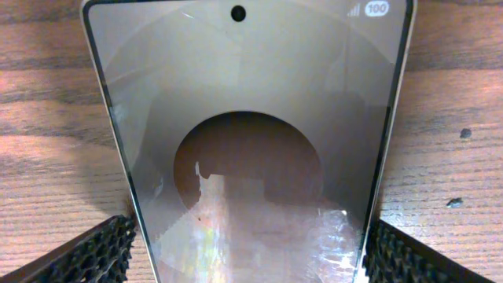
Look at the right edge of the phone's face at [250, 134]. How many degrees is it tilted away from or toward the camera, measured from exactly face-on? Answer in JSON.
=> {"direction": "toward", "degrees": 3}
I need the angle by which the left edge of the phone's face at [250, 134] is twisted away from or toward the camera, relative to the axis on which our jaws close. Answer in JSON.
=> {"direction": "away", "degrees": 2}
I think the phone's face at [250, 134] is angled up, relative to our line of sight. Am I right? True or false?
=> False.
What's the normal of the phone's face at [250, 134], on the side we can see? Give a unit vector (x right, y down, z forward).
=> [-0.04, 0.43, -0.90]
